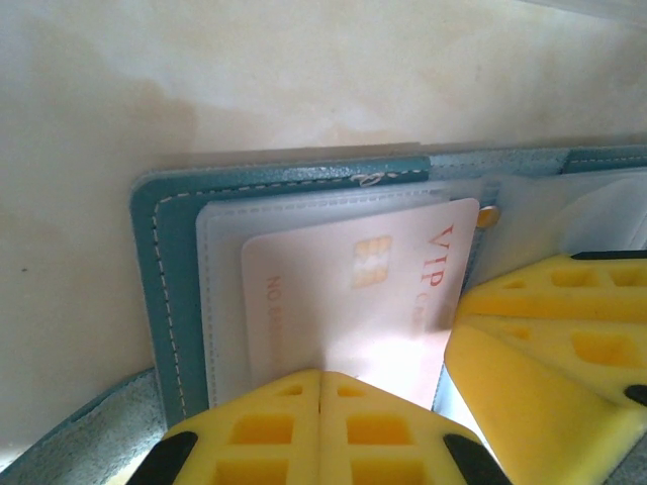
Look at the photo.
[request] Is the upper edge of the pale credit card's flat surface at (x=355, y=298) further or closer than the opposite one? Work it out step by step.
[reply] Normal (right, down, forward): x=0.43, y=0.42, z=-0.80
Result: closer
